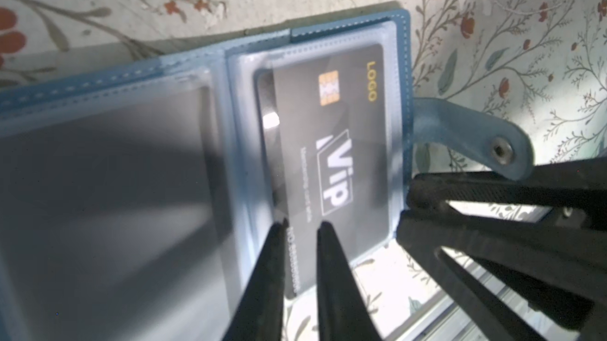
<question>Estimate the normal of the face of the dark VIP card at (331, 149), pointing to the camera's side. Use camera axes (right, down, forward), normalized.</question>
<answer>[0.50, 0.39, -0.77]</answer>
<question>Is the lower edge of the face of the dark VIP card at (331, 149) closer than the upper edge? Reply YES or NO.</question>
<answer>NO</answer>
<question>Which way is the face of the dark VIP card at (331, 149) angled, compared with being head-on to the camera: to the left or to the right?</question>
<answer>To the right.</answer>
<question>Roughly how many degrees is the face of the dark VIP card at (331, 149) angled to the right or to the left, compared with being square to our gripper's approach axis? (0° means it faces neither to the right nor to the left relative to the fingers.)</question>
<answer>30° to the right.</answer>
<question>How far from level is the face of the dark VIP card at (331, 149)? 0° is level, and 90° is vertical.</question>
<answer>1°.</answer>
